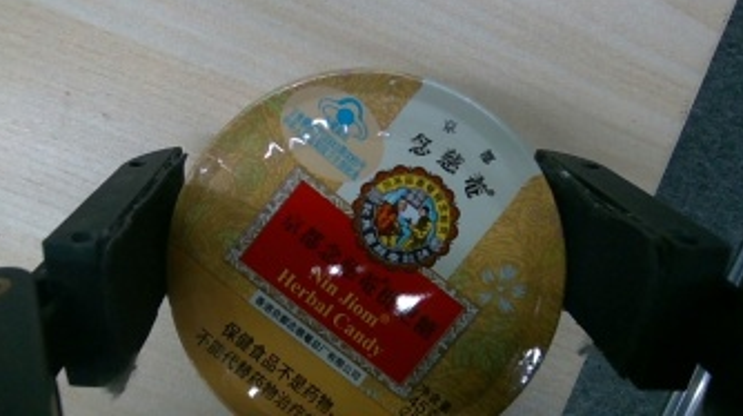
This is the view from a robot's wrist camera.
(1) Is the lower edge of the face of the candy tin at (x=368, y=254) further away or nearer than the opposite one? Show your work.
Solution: Normal (right, down, forward): [0.09, 0.17, -0.98]
Result: Further away
